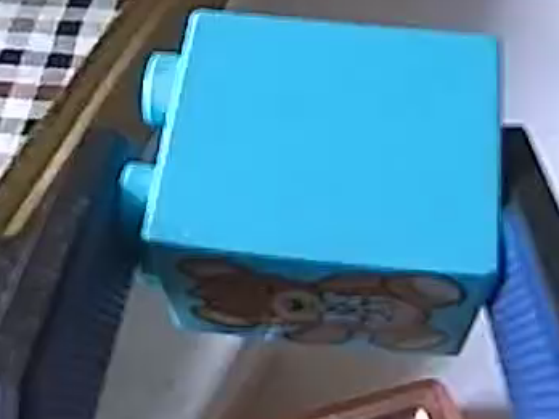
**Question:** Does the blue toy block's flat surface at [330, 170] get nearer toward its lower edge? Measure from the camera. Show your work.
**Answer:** Normal (right, down, forward): [-0.02, -0.38, -0.92]
Result: Yes

